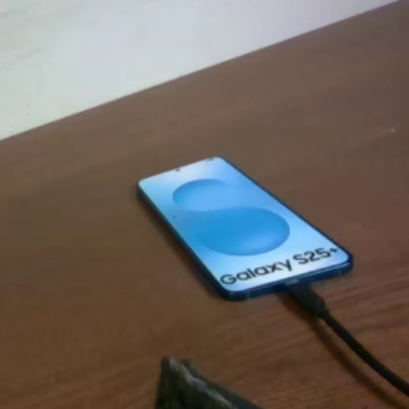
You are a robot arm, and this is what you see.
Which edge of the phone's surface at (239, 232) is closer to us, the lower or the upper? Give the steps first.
Normal (right, down, forward): (-0.08, -0.82, -0.57)
Result: lower
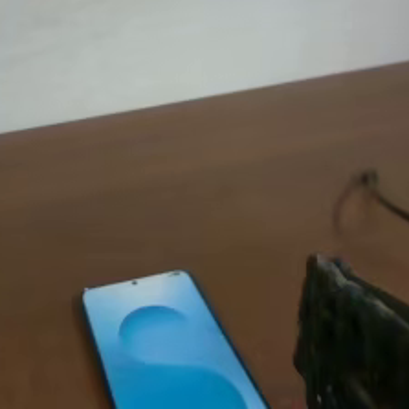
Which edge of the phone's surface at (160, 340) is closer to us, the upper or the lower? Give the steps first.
Normal (right, down, forward): (-0.01, -0.83, -0.56)
Result: lower
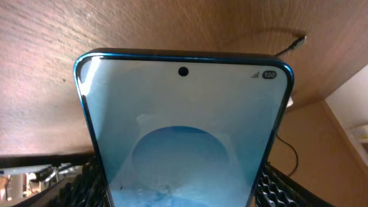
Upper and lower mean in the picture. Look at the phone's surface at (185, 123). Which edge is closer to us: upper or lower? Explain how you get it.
Normal (right, down, forward): (-0.03, 0.47, -0.88)
Result: upper
